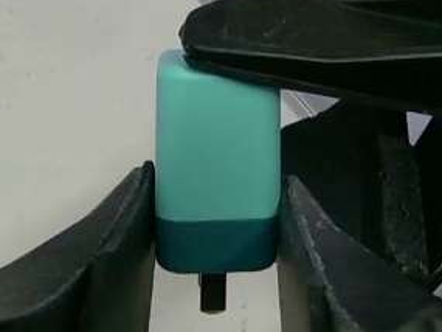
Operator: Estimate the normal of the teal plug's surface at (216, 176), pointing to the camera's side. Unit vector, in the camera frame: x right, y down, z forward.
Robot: (0.04, 0.23, -0.97)
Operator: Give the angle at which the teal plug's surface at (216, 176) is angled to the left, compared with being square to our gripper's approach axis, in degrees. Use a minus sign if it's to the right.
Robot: -7
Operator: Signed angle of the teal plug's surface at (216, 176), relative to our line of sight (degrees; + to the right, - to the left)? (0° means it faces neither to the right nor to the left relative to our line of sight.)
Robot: 2
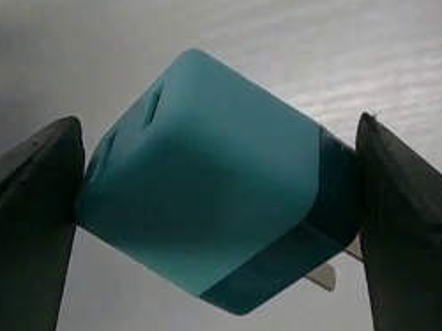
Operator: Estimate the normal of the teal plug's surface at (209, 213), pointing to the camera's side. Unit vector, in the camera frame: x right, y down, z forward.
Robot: (-0.14, 0.63, -0.77)
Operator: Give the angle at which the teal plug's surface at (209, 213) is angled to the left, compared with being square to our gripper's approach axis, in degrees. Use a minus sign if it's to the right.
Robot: 6
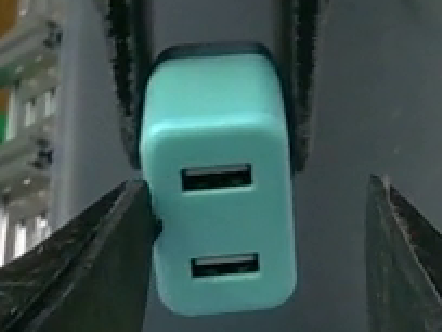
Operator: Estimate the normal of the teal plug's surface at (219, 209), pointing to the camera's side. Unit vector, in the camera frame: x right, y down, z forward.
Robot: (0.01, 0.43, -0.90)
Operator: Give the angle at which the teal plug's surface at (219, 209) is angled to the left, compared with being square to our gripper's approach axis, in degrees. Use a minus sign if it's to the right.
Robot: -6
